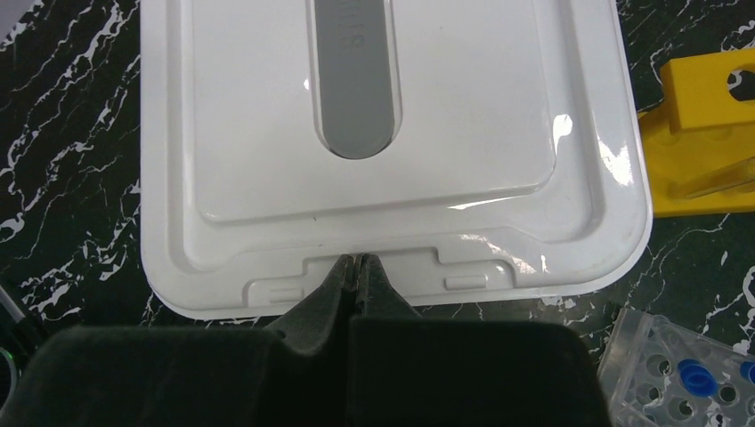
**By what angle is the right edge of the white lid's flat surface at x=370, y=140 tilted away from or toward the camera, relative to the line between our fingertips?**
Toward by 10 degrees

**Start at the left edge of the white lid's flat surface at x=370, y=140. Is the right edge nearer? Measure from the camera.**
Yep

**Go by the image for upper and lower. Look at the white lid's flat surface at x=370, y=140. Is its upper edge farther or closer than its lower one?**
Farther

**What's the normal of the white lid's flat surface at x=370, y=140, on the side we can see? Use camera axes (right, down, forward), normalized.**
(-0.15, -0.11, -0.98)

